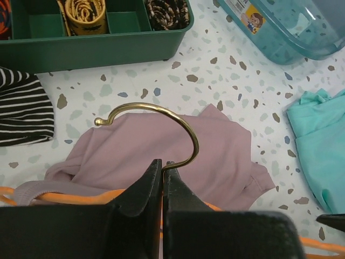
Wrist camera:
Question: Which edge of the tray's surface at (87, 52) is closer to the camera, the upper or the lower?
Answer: Upper

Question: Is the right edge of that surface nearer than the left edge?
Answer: No

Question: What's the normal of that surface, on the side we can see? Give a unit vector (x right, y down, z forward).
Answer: x=0.23, y=0.96, z=-0.13

